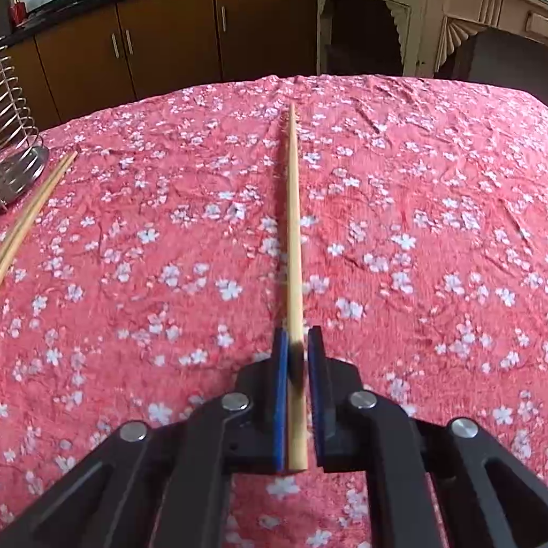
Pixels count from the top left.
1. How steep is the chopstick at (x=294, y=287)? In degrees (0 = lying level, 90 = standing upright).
2 degrees
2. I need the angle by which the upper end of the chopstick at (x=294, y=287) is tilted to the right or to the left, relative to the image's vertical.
To the left by 1 degree
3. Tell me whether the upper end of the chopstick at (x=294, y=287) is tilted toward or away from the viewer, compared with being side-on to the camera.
Away from the viewer
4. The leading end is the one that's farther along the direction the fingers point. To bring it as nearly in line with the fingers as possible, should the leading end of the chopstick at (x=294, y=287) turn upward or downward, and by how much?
Turn it downward by 34 degrees
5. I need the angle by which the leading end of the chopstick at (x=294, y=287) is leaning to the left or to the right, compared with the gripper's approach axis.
To the left by 1 degree
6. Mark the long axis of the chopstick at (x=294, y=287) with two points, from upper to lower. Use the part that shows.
(x=292, y=102) and (x=297, y=471)
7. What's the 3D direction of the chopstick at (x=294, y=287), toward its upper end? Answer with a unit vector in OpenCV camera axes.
(0.03, -0.79, 0.61)
